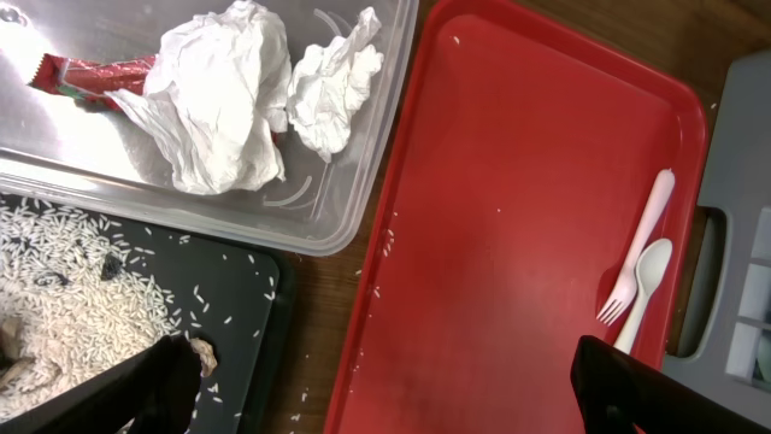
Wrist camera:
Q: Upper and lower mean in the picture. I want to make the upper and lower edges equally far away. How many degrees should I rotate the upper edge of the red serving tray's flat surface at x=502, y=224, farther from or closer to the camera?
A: Turn it 2 deg farther from the camera.
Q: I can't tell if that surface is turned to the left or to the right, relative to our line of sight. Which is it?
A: Right.
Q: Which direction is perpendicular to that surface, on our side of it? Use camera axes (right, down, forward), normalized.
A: x=0.27, y=0.01, z=-0.96
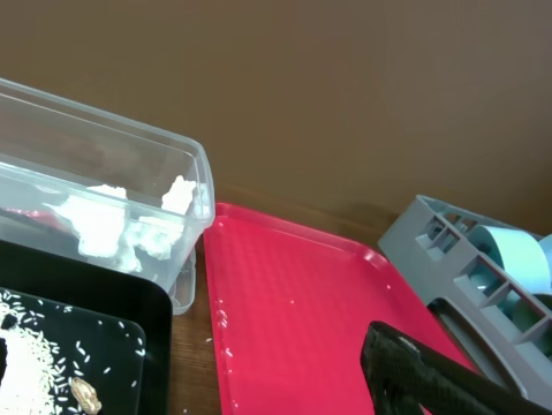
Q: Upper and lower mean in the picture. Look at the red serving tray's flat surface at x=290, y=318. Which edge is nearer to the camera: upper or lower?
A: Lower.
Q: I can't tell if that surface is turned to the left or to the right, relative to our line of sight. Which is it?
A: Right.
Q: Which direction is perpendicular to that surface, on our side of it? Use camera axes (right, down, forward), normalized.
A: x=0.42, y=-0.82, z=-0.39
